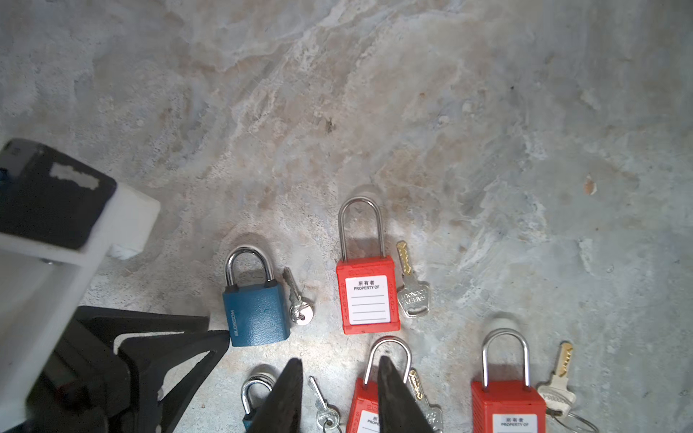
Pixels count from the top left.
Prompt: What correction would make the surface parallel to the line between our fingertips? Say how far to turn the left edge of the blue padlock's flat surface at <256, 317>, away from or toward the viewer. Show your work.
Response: Normal (right, down, forward): [-0.04, 0.07, -1.00]
Line between the fingertips: [1.00, 0.00, 0.06]
Result: Turn it 6° toward the viewer

